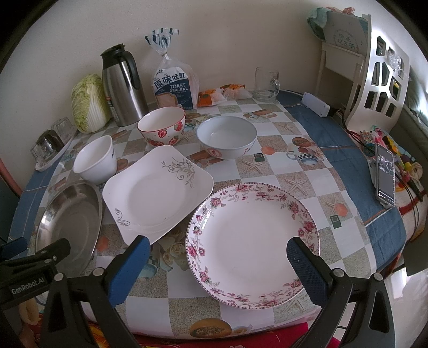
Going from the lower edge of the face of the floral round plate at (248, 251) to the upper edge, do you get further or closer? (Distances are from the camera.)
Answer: further
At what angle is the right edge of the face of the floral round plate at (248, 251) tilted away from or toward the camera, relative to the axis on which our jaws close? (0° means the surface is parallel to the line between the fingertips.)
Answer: toward by 3 degrees
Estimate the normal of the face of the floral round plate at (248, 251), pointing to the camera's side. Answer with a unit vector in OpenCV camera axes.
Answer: [-0.05, -0.68, -0.74]
